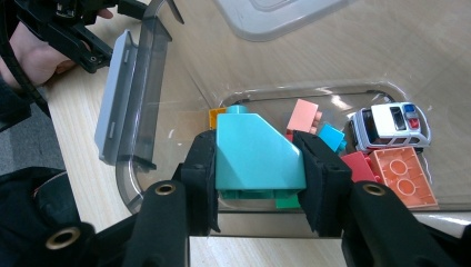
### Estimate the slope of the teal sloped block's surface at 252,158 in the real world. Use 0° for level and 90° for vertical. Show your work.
Normal (right, down, forward): [-0.03, -0.42, -0.91]
Up: [-0.15, -0.35, -0.92]
Result: 8°

